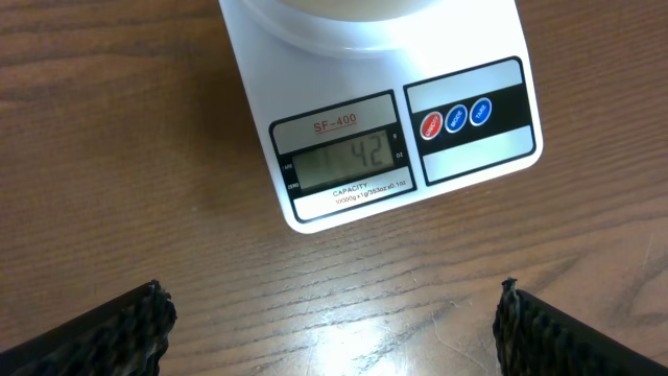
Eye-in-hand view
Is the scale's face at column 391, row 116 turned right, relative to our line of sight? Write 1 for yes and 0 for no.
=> 1
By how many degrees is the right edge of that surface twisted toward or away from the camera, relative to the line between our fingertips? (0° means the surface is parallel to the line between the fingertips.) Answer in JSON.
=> {"direction": "away", "degrees": 7}
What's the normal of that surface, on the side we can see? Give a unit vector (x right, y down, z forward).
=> (0.11, 0.10, -0.99)
